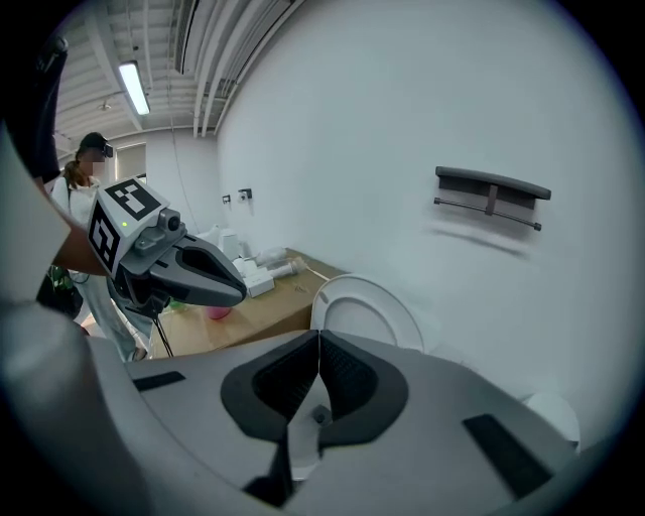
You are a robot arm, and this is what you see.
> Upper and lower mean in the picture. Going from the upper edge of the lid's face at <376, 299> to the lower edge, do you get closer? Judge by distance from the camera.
No
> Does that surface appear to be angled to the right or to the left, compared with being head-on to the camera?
To the left
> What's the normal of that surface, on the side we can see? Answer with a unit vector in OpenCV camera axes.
[-0.74, 0.08, -0.67]
